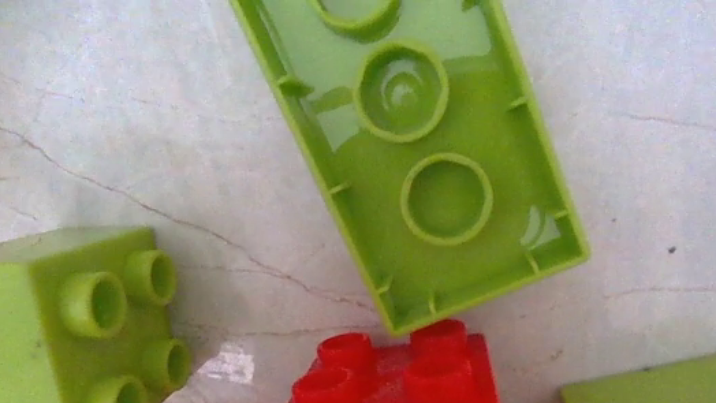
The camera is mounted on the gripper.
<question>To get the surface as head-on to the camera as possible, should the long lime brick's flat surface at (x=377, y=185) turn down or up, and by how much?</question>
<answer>0 deg</answer>
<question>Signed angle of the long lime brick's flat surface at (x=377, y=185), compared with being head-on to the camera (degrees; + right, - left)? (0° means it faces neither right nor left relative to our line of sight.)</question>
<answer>-6</answer>
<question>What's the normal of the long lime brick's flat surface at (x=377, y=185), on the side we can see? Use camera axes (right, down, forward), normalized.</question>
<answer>(-0.14, 0.03, -0.99)</answer>
